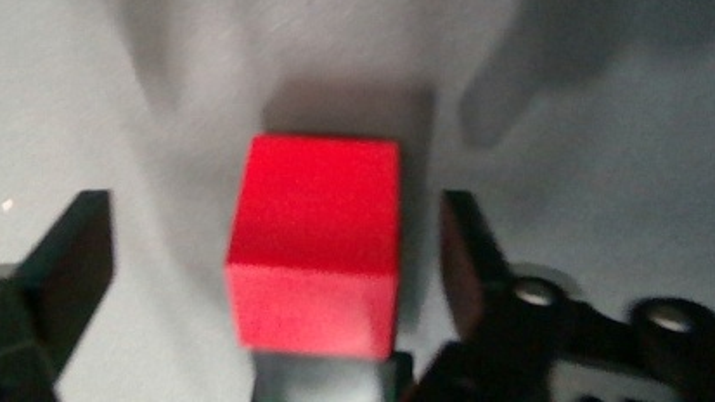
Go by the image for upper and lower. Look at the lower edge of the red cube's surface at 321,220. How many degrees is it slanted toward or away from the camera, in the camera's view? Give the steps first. Normal (right, down, forward): [0.03, -0.55, -0.83]
Result: 32 degrees toward the camera
